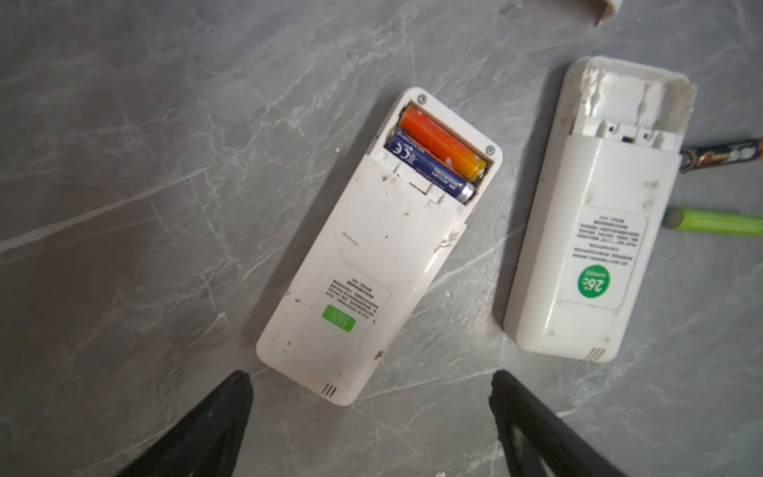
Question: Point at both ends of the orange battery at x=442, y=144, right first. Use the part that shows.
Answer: x=481, y=176 and x=403, y=112

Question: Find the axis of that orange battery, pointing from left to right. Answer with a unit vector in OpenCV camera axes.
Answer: x=0.81, y=0.57, z=0.13

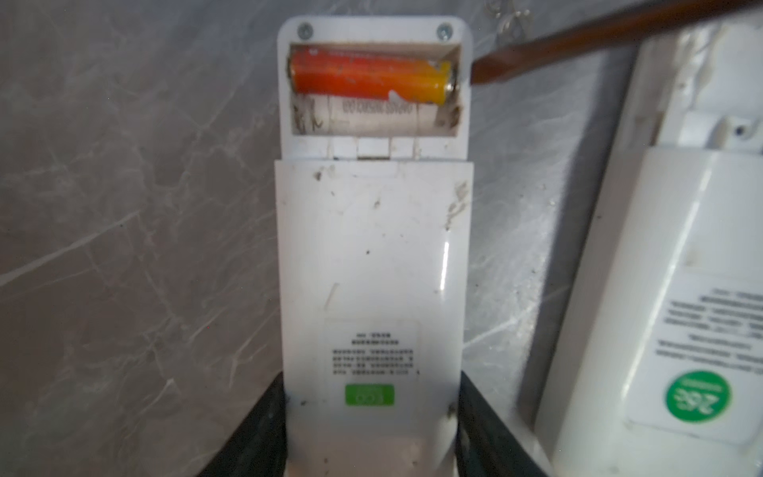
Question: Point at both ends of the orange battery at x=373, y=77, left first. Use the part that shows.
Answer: x=288, y=68 and x=455, y=86

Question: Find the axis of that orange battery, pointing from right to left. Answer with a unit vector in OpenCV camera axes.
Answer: x=-0.99, y=-0.11, z=-0.01

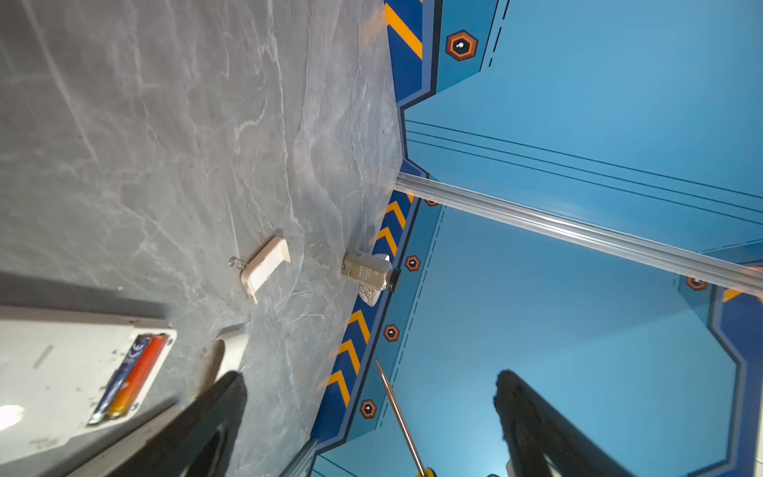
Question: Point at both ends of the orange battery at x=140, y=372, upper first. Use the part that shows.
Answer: x=162, y=334 and x=113, y=418

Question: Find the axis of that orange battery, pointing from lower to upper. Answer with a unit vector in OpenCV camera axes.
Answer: x=0.37, y=-0.88, z=0.30

